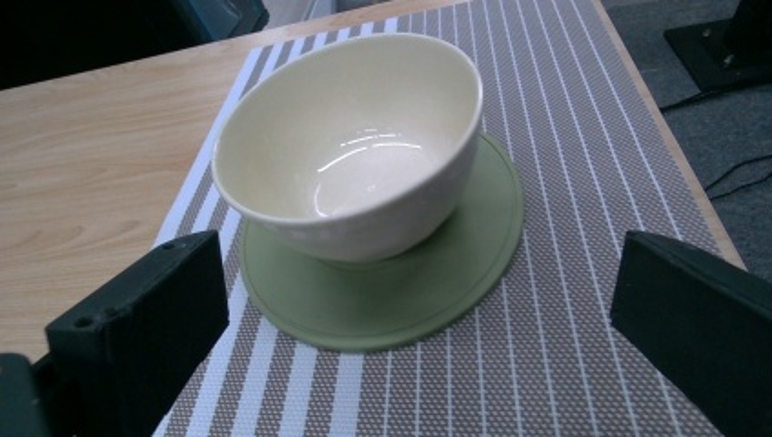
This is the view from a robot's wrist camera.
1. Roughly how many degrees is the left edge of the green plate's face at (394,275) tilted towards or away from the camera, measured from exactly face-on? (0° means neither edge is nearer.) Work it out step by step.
Normal (right, down, forward): x=-0.24, y=-0.59, z=-0.77
Result: Away from the camera by 15°.
